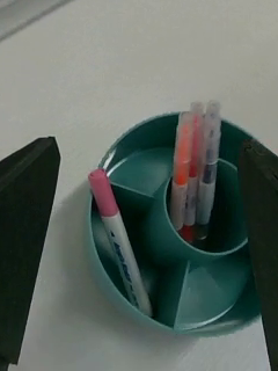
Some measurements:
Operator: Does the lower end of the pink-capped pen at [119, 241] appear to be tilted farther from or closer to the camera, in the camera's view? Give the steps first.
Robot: Ends: lower [146, 318]; upper [94, 170]
Axis, upper to lower (right, down, forward): (0.30, 0.87, 0.39)
Result: farther
